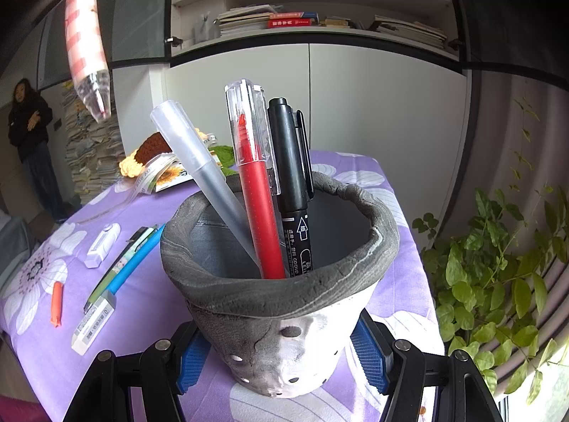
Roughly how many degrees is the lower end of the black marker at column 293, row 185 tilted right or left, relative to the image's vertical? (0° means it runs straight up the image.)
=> Right by 6 degrees.
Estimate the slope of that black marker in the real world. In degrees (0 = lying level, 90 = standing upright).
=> 66 degrees.
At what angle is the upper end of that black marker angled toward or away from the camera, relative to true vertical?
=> Away from the camera by 23 degrees.
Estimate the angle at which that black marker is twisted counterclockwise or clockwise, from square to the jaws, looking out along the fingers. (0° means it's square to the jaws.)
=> Counterclockwise by 6 degrees.
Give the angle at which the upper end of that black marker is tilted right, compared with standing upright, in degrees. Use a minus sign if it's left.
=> -6
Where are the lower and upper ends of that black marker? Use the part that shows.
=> column 302, row 275 and column 283, row 97
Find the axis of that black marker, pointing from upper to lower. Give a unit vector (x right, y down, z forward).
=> x=0.11, y=0.99, z=0.13
